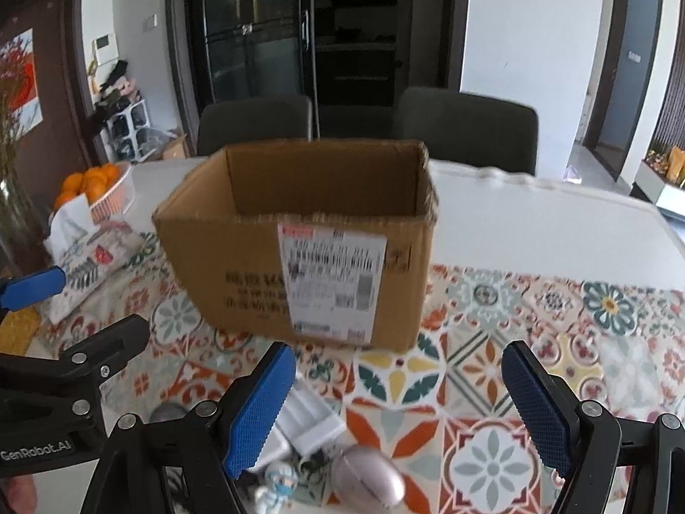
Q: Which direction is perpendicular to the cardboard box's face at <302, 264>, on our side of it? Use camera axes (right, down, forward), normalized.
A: x=-0.17, y=0.66, z=-0.73
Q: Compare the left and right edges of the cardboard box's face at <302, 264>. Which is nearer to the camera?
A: Right.
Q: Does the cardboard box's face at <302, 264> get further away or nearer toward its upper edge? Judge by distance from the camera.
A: Nearer.
